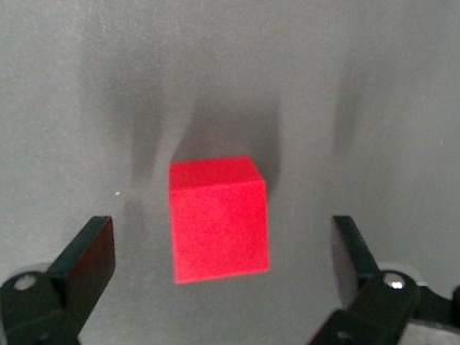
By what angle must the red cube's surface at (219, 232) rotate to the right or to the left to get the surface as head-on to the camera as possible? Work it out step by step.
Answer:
Normal (right, down, forward): x=0.12, y=0.24, z=-0.96
Result: turn it 6° to the left
